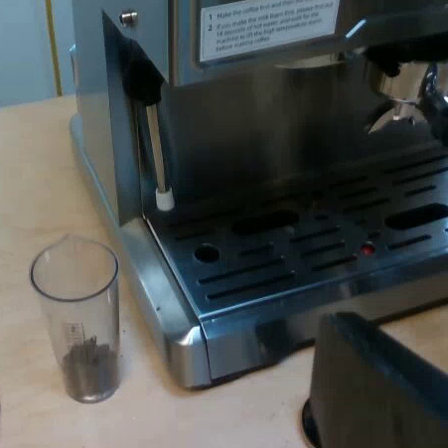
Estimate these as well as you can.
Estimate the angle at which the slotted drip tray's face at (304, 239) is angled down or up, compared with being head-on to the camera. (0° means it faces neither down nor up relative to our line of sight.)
48° up
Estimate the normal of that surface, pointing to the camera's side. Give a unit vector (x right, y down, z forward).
[0.05, -0.75, -0.66]
